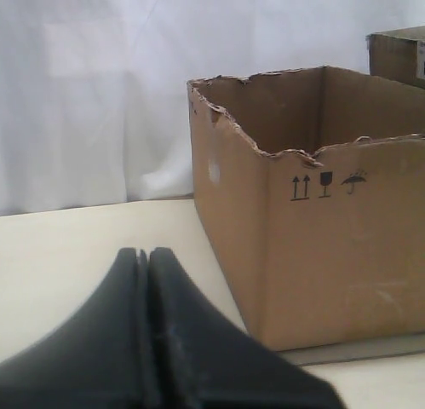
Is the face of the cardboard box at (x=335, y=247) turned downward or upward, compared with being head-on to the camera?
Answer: downward
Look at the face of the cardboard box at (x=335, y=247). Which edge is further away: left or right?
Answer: the right edge
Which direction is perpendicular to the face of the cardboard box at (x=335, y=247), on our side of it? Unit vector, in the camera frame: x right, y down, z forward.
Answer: x=0.16, y=0.50, z=-0.85
